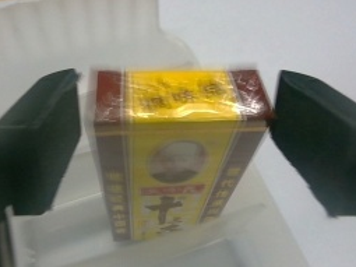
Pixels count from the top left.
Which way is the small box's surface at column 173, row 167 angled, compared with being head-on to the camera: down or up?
down
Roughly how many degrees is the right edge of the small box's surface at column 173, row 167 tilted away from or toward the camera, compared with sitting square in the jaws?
away from the camera by 5 degrees
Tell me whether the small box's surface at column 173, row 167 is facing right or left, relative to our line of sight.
right
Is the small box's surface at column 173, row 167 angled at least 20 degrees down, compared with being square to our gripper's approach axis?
yes
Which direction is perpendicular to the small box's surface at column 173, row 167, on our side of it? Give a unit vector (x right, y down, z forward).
[0.14, 0.79, -0.60]
